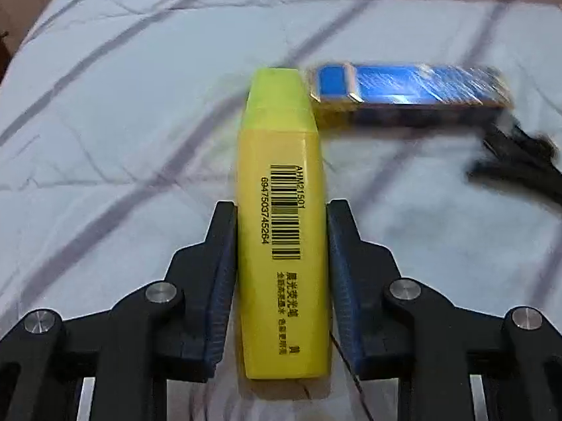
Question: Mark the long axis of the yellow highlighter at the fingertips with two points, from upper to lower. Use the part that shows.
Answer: (280, 68) and (284, 378)

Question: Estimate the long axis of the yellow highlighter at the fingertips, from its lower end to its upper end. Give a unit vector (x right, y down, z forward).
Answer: x=-0.01, y=-0.98, z=0.21

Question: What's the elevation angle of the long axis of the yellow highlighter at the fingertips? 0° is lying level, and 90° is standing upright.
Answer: 15 deg

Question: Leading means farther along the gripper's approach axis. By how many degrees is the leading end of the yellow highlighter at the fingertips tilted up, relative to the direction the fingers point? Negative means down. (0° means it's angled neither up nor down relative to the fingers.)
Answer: 48

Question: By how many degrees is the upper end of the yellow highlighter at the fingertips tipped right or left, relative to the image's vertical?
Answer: left by 1 deg

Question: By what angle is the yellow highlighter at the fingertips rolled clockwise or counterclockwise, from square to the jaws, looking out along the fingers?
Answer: counterclockwise by 1 deg

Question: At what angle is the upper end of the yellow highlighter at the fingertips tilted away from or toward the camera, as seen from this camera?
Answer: away by 12 deg

